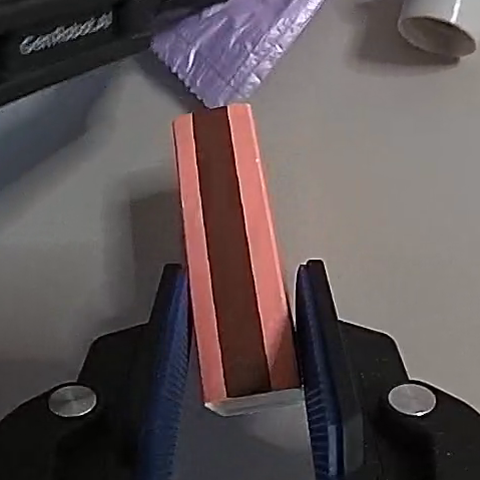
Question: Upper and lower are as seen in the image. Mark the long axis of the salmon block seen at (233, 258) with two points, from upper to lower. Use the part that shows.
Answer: (214, 107) and (252, 409)

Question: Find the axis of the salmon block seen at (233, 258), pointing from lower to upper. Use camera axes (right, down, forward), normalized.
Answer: [-0.12, -0.91, 0.40]

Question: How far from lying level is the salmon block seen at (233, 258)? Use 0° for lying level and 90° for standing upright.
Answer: 3 deg

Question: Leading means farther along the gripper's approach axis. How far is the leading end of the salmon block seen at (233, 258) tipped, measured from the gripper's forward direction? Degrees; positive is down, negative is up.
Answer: -42

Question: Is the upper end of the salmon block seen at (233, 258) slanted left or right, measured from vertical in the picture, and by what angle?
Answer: left by 7 deg

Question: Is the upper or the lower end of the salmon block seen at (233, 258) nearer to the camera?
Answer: the lower end

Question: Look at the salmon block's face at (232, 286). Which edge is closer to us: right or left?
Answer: the right edge

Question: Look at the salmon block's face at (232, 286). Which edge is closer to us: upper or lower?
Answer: the lower edge

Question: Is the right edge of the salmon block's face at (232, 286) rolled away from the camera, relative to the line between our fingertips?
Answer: no

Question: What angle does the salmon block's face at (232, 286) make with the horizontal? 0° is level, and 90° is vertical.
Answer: 11 deg

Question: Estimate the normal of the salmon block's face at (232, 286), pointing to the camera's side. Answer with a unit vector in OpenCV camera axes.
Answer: [-0.20, -0.37, -0.91]

